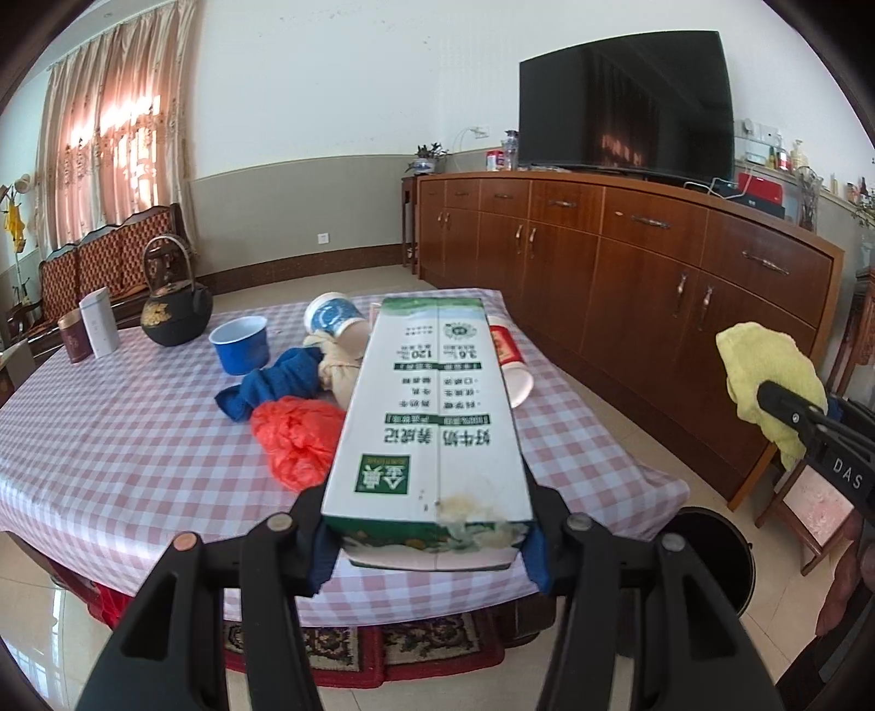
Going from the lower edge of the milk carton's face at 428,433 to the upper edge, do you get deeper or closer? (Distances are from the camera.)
Deeper
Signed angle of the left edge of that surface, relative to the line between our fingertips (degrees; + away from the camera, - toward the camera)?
1
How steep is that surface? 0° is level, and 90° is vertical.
8°
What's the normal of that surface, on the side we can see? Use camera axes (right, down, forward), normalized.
[0.02, -0.82, -0.57]
